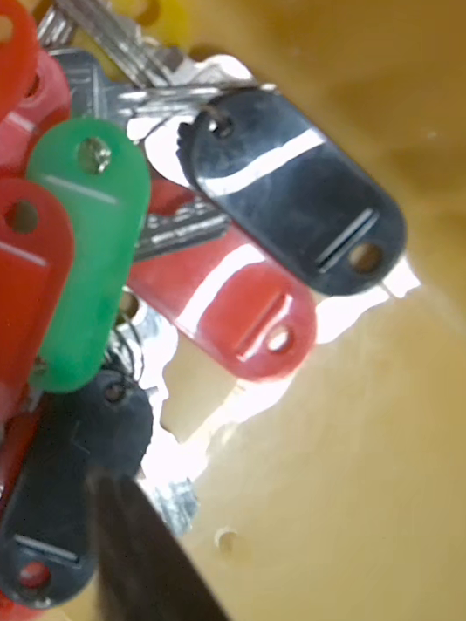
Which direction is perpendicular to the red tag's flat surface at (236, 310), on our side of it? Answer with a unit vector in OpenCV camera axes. [0.34, 0.27, -0.90]
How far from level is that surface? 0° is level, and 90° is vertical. 3 degrees
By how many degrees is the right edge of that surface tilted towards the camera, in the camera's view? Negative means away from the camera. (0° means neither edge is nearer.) -21
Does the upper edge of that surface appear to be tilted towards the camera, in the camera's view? yes
